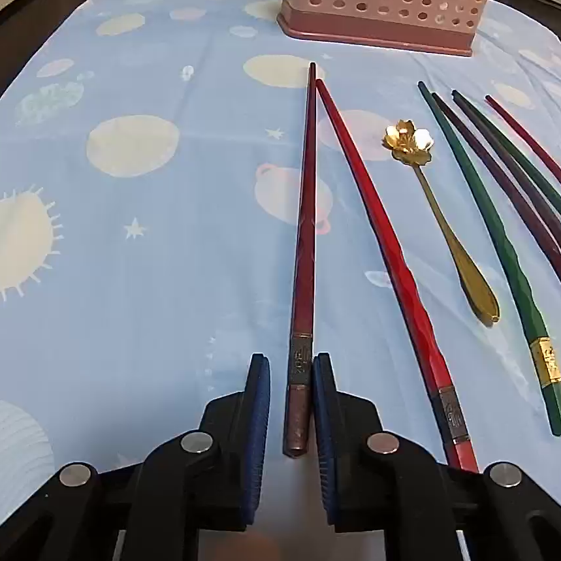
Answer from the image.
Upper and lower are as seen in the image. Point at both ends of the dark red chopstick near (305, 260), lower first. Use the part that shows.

(294, 457) and (313, 63)

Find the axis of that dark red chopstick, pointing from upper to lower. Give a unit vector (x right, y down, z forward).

[-0.07, 0.83, -0.55]

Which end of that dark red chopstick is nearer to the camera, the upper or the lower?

Lower

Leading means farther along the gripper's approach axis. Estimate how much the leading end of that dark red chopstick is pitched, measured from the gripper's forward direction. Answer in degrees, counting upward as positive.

38

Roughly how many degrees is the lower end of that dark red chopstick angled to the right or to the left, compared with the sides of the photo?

3° left

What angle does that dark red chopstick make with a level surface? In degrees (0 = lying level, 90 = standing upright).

0°

